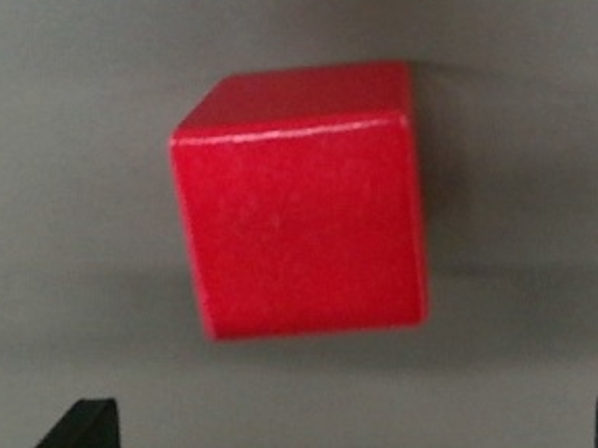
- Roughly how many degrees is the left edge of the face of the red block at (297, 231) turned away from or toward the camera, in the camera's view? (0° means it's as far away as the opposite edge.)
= Away from the camera by 6 degrees.
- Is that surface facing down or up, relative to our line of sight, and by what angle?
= Down by 24 degrees.
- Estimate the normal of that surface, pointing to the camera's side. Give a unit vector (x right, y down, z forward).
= [-0.10, 0.40, -0.91]
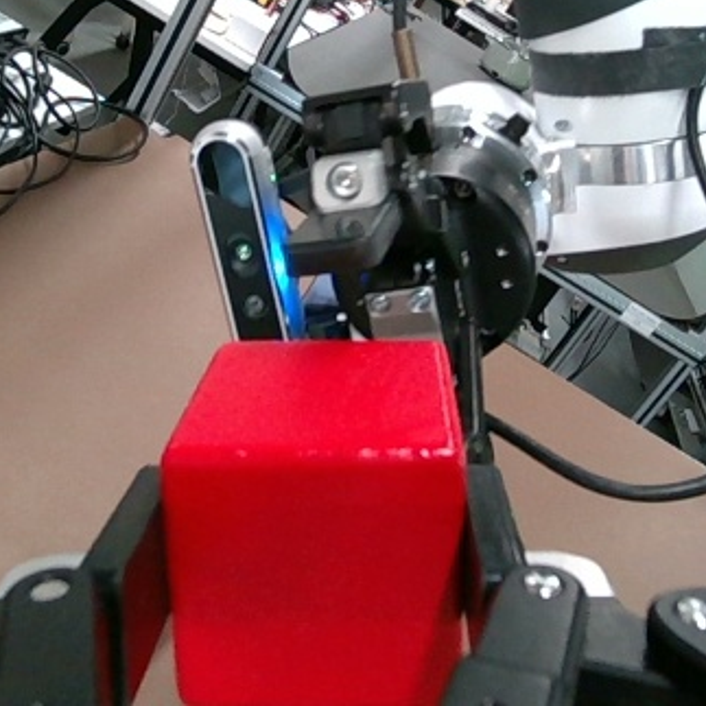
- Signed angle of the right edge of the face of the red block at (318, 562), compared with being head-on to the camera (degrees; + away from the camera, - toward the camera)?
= -4
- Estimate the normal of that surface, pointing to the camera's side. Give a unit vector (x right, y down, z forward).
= [-0.02, 0.32, -0.95]
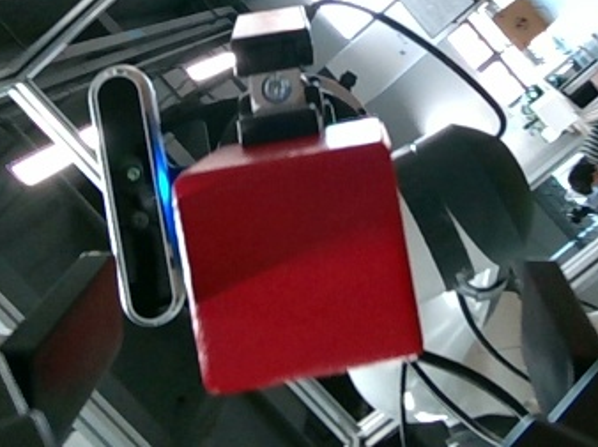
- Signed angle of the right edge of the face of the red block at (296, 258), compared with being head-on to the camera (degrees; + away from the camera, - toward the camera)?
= -6
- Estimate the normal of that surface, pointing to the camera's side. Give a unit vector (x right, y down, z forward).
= [-0.10, 0.28, -0.96]
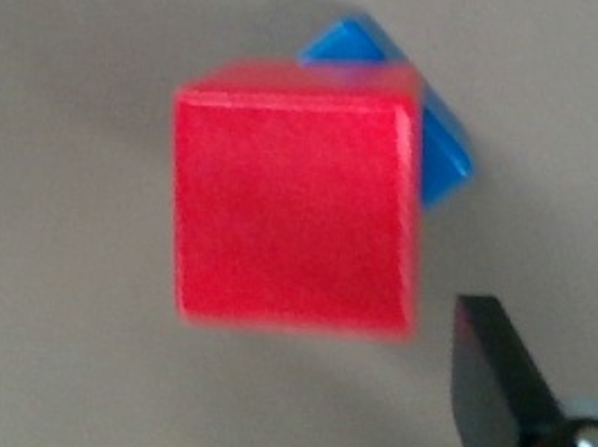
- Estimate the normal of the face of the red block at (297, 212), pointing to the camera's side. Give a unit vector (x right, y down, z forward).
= [-0.20, 0.26, -0.94]
